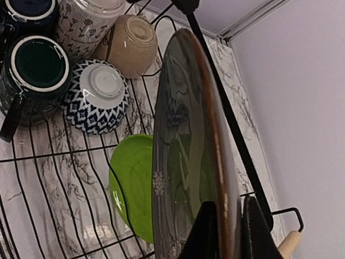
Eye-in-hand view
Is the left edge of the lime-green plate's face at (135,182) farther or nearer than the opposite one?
Farther

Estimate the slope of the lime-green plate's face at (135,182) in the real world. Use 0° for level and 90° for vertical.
74°

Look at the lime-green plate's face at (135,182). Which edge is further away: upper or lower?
Lower

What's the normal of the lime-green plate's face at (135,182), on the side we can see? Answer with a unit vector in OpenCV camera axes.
(-0.52, 0.09, -0.85)

